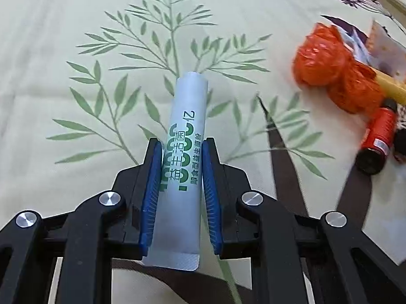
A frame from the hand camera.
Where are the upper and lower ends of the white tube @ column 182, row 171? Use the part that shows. column 190, row 71 and column 174, row 269
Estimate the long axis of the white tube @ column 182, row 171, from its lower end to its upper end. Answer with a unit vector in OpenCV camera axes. x=0.04, y=-0.92, z=0.40
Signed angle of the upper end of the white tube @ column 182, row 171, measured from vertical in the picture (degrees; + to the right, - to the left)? 5
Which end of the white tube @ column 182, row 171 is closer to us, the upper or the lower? Lower
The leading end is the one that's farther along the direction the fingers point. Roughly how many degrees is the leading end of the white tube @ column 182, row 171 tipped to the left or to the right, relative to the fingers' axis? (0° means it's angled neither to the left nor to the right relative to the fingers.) 5° right
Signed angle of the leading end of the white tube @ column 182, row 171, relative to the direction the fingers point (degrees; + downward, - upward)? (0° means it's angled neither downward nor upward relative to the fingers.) -36
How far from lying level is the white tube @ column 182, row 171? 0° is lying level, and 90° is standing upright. 7°
